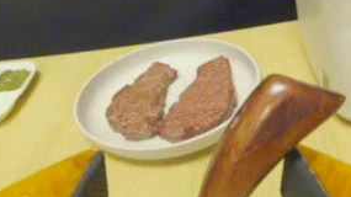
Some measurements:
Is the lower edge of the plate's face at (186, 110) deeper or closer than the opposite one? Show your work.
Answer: Normal (right, down, forward): (-0.27, -0.75, -0.60)
Result: Closer.
